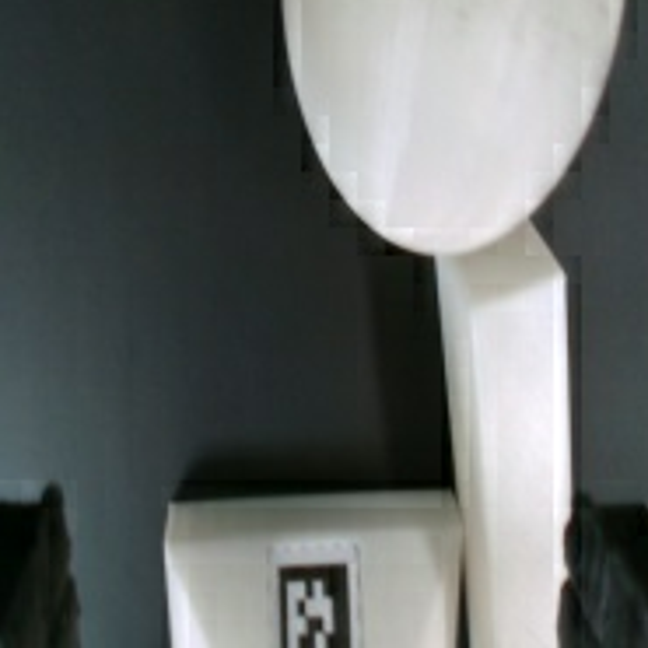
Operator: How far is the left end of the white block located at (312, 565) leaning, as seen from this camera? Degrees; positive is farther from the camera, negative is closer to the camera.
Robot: -4
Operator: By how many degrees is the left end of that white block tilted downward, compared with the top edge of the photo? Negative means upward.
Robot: 3
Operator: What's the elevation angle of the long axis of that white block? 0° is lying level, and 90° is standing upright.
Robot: 1 degree.
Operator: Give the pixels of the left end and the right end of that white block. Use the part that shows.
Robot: (165, 572) and (463, 559)
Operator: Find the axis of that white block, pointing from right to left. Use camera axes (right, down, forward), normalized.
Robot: [-0.99, 0.02, -0.10]
